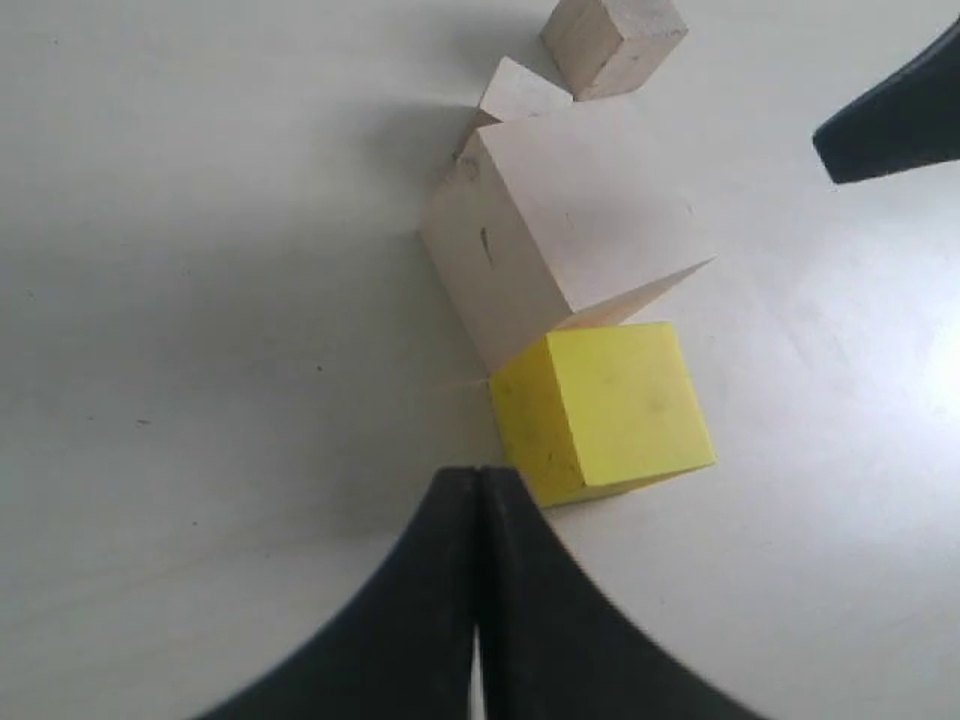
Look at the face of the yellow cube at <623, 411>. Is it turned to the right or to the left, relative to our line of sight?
right
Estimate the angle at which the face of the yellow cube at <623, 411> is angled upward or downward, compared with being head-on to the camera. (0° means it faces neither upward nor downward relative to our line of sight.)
19 degrees up
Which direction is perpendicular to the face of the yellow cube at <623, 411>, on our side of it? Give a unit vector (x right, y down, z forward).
x=0.37, y=-0.34, z=-0.87
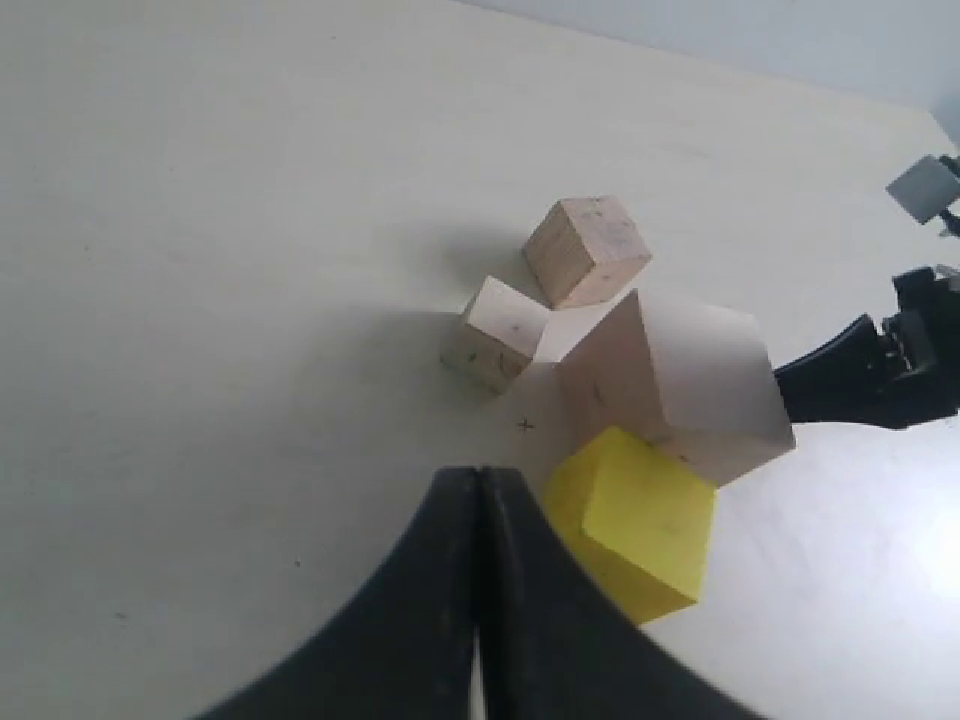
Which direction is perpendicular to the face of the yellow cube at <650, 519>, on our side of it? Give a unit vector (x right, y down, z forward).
x=0.41, y=-0.49, z=-0.77
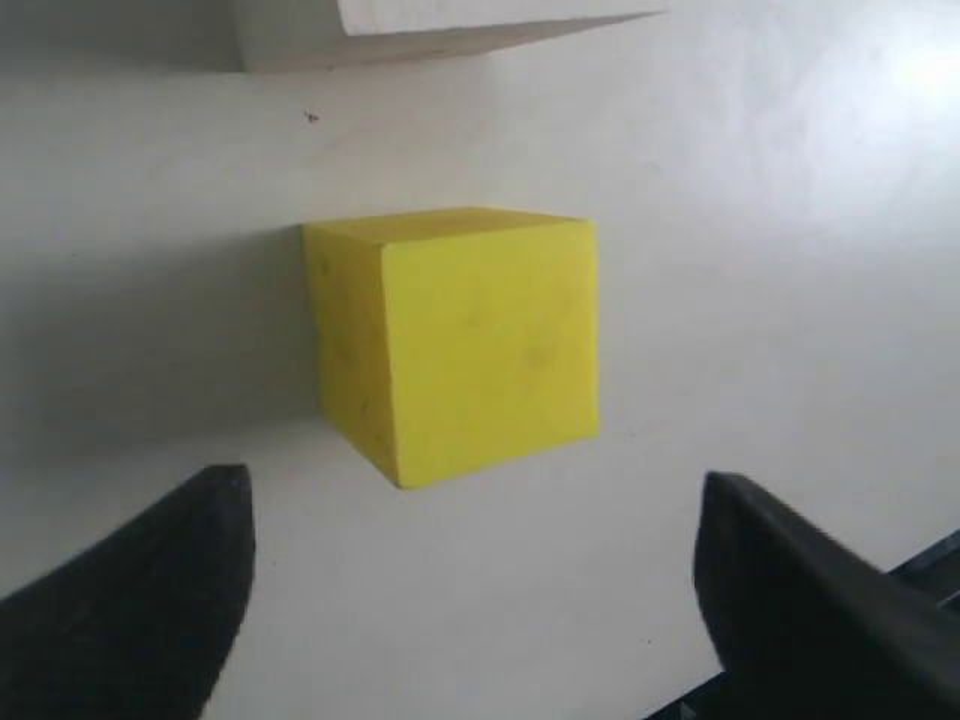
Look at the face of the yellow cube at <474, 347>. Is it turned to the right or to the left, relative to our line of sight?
right
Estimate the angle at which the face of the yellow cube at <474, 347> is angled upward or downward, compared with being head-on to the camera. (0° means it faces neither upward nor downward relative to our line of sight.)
14 degrees down
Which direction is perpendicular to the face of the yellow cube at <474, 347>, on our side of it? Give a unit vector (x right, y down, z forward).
x=0.50, y=0.22, z=-0.83
